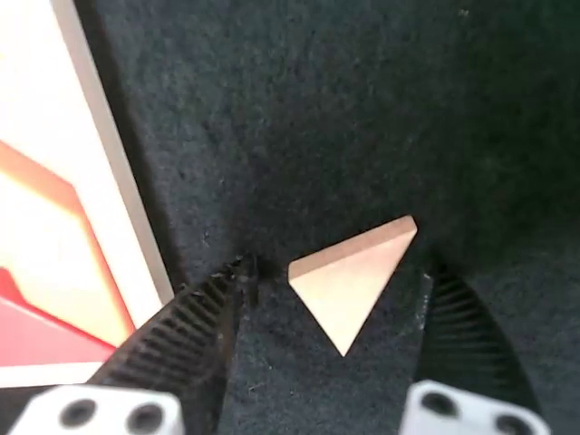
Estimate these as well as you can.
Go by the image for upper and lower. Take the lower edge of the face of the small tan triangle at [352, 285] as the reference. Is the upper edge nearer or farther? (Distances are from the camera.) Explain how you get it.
Normal (right, down, forward): x=0.02, y=0.56, z=-0.83
Result: nearer

